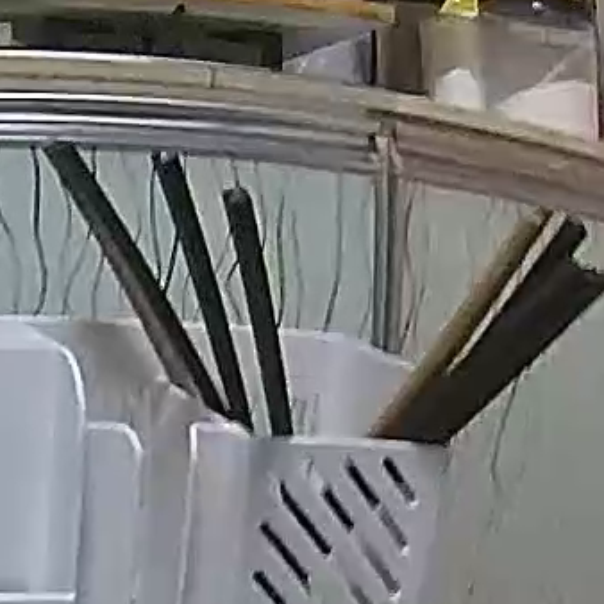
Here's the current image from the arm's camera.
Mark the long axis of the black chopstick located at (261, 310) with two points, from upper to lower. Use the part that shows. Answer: (234, 186) and (282, 436)
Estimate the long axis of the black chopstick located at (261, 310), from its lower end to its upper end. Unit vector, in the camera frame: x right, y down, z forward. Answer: (-0.07, -0.73, -0.68)
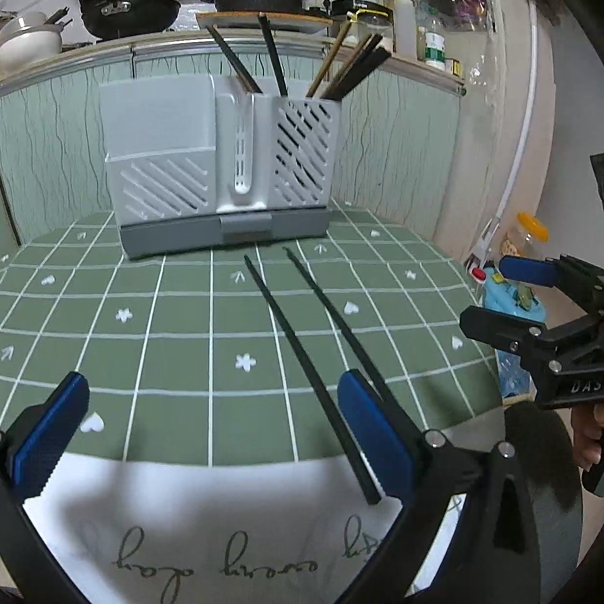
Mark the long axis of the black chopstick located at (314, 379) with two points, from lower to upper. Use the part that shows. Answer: (376, 504) and (244, 256)
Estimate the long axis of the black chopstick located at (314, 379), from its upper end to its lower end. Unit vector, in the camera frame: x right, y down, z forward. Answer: (0.44, 0.64, -0.63)
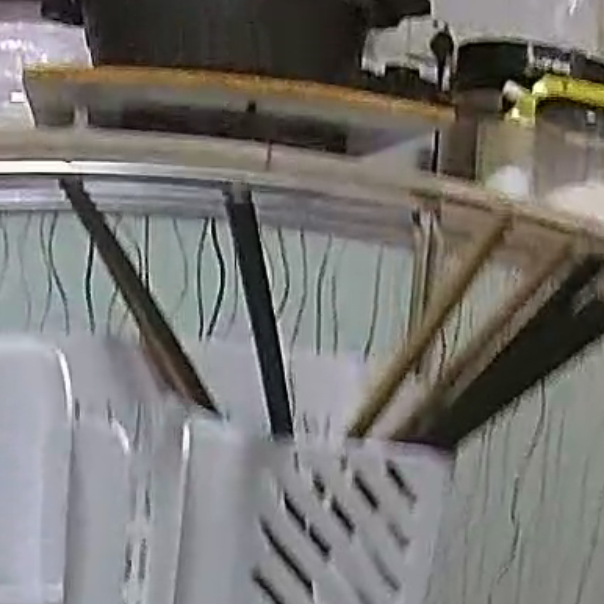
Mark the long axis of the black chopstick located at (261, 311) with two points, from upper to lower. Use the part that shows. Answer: (235, 186) and (283, 437)
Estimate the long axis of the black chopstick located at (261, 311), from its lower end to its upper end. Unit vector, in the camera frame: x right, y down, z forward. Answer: (-0.09, -0.82, -0.57)
